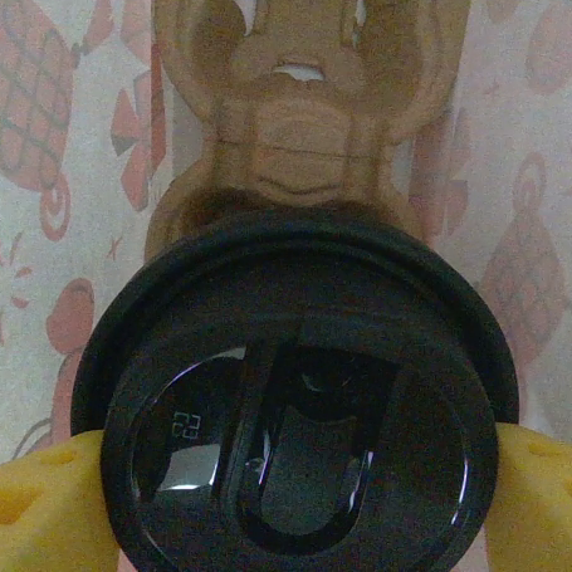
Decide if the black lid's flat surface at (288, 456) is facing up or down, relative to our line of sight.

Down

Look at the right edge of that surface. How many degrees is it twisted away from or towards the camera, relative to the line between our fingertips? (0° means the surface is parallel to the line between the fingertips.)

Away from the camera by 2 degrees

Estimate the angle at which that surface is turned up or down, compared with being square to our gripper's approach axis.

Up by 11 degrees

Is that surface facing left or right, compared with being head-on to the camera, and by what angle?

Right by 2 degrees

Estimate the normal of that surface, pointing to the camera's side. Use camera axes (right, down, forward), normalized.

(0.02, 0.28, -0.96)

